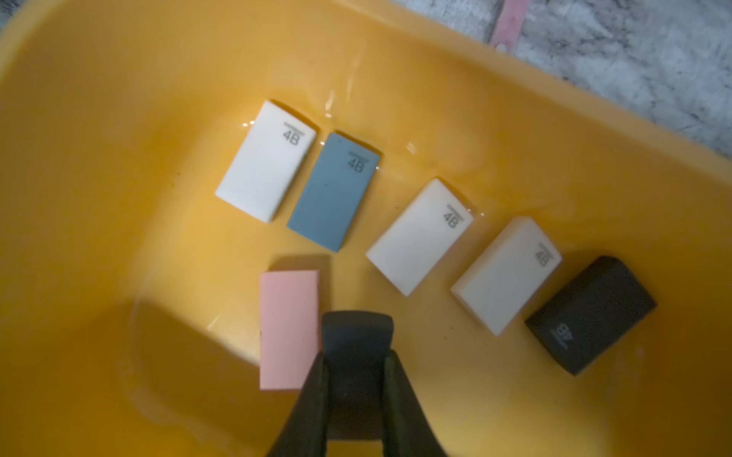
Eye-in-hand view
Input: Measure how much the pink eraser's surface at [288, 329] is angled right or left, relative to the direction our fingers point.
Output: 1° right
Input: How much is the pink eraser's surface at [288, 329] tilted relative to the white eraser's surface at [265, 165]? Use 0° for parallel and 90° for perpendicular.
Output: 6°
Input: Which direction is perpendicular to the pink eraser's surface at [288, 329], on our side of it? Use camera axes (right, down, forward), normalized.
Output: x=0.05, y=-0.04, z=-1.00
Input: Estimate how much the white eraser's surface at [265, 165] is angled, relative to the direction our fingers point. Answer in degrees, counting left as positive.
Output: -6
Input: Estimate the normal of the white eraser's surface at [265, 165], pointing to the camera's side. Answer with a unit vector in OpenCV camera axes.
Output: x=0.12, y=0.04, z=-0.99
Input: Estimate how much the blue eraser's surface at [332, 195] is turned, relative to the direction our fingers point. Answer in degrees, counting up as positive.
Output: 26
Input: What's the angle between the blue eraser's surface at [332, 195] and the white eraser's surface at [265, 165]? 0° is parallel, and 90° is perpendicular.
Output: 1°
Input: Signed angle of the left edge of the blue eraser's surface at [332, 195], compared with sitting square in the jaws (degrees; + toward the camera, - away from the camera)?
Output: 4
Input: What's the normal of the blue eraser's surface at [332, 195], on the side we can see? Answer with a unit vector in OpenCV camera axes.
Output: x=0.10, y=0.03, z=-0.99
